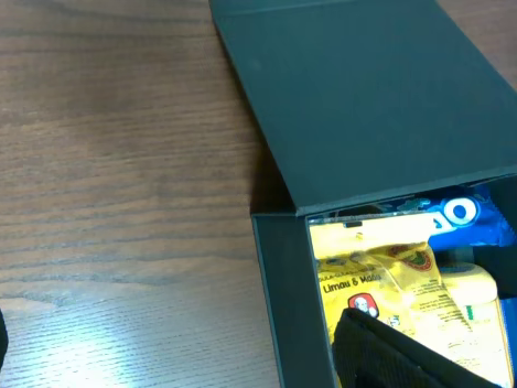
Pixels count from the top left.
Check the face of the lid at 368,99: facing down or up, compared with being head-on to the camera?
up
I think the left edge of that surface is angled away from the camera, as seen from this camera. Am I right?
no
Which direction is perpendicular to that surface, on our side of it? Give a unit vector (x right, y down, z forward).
(0.24, -0.48, -0.84)
